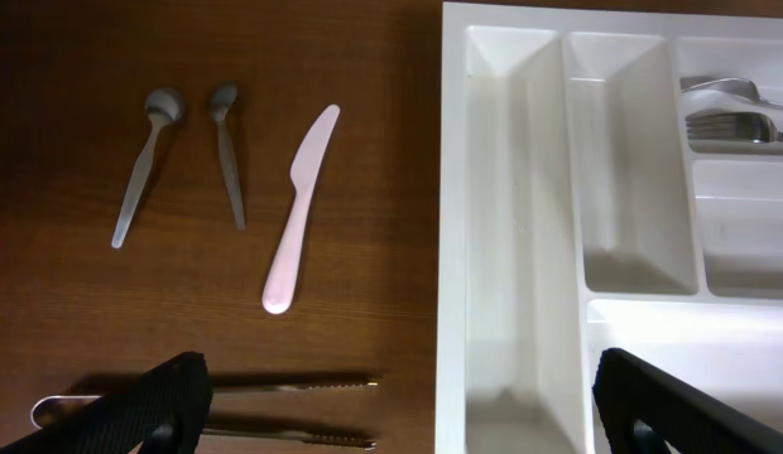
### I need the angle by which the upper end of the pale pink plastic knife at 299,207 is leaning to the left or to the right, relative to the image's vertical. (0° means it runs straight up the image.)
13° right

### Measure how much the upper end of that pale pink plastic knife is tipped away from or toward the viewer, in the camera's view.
17° away

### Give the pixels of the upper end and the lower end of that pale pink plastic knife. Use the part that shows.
323,101 and 276,314

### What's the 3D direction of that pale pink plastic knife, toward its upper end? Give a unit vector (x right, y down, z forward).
(0.15, -0.95, 0.26)

